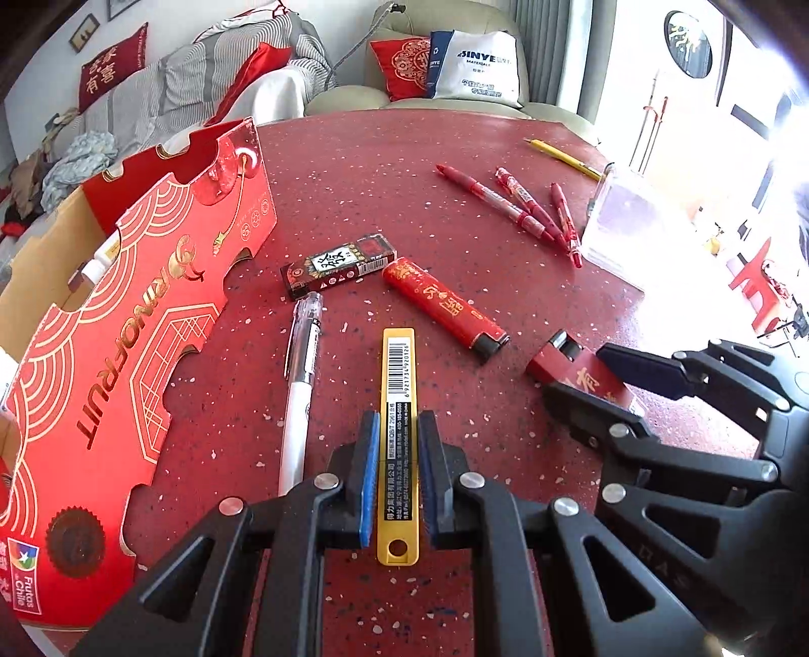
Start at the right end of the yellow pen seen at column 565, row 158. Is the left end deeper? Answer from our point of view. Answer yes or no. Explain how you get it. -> Ends: left column 526, row 139; right column 602, row 180
Axis, right to left (right, down, forward): (-0.70, -0.61, 0.38)
Result: Yes.
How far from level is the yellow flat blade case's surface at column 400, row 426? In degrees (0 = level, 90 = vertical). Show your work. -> Normal (right, down, forward): (-0.01, -0.61, -0.79)
Up: (0.02, -0.60, -0.80)
Result: 2°.
